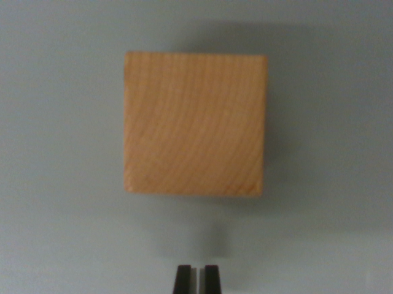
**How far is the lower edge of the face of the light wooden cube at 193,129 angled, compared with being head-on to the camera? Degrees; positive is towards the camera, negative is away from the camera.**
-1

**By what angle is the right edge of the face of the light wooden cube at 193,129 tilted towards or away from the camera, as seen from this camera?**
1° towards the camera

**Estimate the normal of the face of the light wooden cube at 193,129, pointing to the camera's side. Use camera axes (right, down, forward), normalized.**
(-0.01, 0.06, -1.00)

